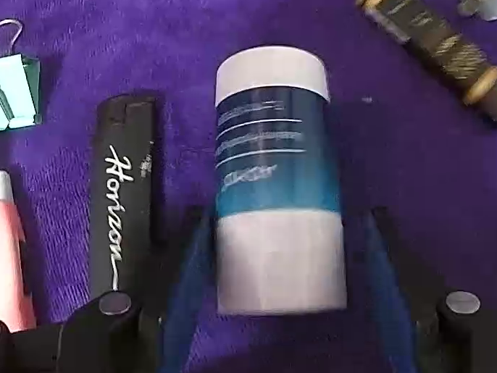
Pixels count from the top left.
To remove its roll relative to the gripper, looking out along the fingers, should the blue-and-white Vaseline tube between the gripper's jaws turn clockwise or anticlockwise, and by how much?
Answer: Turn it clockwise by 6 deg
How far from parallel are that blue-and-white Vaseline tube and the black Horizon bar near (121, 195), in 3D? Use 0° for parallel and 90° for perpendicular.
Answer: 2 deg
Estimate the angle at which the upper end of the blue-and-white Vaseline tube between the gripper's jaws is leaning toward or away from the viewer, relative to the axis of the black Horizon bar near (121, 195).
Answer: Away by 1 deg
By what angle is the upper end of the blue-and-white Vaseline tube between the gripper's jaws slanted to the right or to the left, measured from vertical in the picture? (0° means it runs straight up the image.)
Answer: Left by 4 deg
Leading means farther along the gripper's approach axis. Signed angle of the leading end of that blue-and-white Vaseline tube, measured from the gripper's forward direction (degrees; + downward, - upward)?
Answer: -48
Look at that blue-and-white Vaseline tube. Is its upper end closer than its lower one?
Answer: No
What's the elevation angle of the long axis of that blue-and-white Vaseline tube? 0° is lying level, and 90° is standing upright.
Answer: 1 deg
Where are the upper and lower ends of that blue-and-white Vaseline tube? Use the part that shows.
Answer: (264, 46) and (284, 316)
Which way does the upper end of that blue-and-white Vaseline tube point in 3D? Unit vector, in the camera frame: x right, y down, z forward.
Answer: [-0.05, -0.96, 0.28]
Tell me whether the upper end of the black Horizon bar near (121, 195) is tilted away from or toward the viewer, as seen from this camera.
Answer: Away
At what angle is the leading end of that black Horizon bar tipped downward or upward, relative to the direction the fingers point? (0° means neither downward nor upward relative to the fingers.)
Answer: Up by 49 deg
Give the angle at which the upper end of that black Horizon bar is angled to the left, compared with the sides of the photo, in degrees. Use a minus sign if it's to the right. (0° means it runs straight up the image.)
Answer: -3
